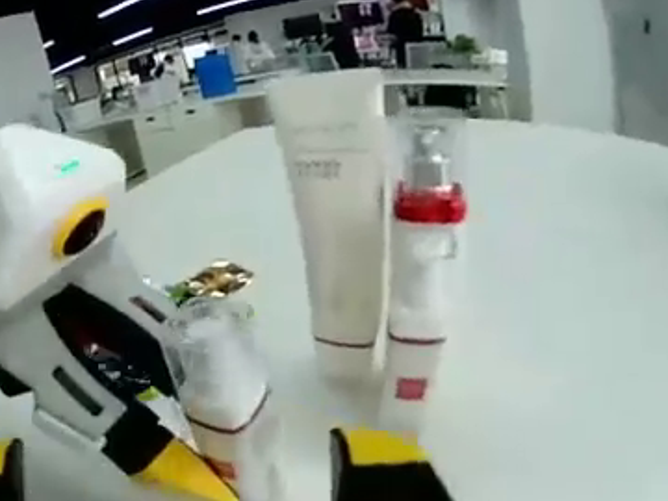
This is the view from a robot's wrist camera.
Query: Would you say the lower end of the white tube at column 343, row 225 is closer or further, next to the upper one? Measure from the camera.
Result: Further
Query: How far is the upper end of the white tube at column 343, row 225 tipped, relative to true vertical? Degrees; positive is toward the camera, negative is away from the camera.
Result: -4
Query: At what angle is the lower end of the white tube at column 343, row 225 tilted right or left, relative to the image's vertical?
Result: 5 degrees right
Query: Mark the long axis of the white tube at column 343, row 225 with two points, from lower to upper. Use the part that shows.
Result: column 348, row 378 and column 320, row 73
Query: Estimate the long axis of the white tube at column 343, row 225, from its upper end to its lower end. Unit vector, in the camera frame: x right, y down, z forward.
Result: x=0.08, y=0.91, z=0.41
